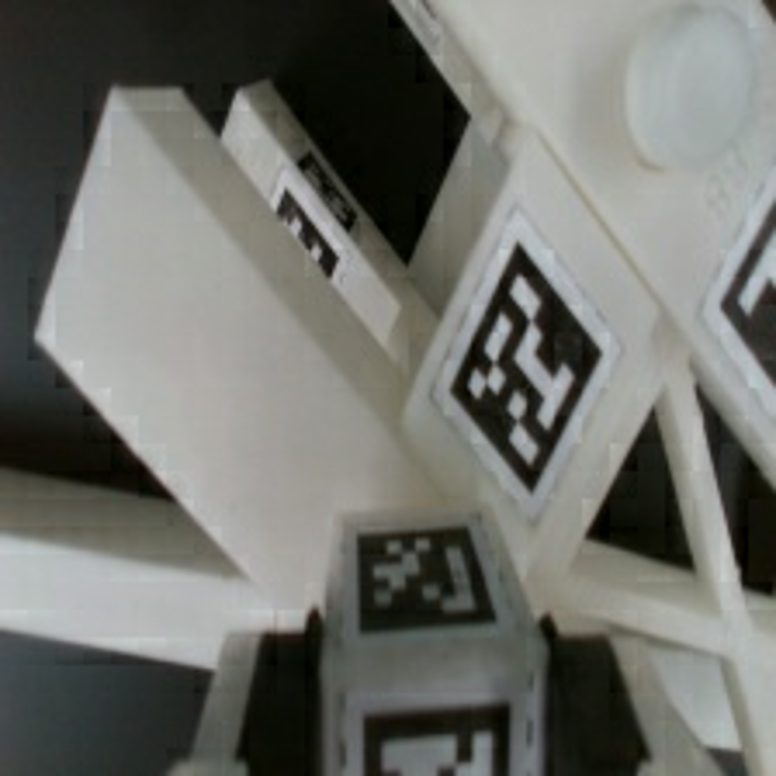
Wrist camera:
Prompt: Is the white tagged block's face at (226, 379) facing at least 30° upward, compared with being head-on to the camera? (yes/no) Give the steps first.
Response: Normal (right, down, forward): x=0.02, y=0.30, z=-0.95
Result: no

